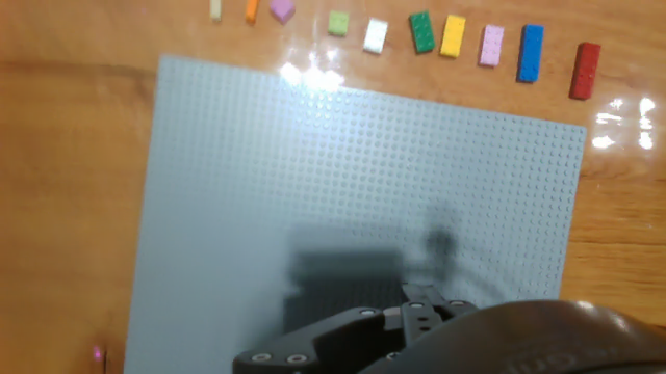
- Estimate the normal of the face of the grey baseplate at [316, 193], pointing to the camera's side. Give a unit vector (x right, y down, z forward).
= x=0.04, y=0.04, z=-1.00
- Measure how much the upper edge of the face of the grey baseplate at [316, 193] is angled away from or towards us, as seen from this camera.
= 3 degrees towards
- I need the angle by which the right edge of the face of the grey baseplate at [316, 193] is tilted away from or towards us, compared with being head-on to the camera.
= 0 degrees
